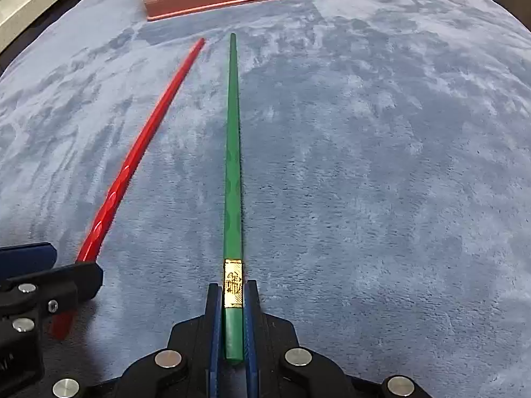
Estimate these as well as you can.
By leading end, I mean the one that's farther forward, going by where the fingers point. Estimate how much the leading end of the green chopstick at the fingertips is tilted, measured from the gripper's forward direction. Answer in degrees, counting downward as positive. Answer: -40
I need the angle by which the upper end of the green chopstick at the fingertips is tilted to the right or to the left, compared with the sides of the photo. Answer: 0°.
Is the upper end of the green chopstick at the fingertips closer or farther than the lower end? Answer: Farther.
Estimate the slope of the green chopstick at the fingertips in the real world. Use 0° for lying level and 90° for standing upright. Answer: 2°.
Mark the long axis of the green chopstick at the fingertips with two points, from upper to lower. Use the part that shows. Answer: (233, 33) and (233, 363)
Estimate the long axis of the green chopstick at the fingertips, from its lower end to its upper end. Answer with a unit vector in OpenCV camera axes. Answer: [-0.06, -0.80, 0.60]
